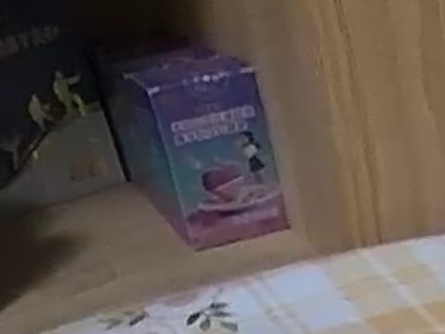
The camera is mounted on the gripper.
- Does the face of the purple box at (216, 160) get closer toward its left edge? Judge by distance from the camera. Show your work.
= Normal (right, down, forward): x=0.27, y=0.23, z=-0.94
Result: Yes.
